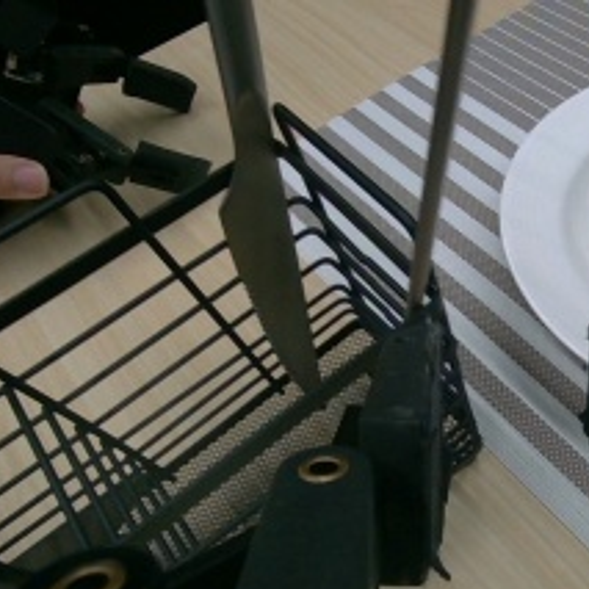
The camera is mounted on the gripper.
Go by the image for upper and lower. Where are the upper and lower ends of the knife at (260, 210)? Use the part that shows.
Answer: (223, 0) and (293, 392)
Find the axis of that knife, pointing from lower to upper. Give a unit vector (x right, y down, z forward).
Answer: [-0.12, -0.81, -0.57]
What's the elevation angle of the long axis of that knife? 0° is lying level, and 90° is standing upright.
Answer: 70 degrees
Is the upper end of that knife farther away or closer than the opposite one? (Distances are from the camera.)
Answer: closer
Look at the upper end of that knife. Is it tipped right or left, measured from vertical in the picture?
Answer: left
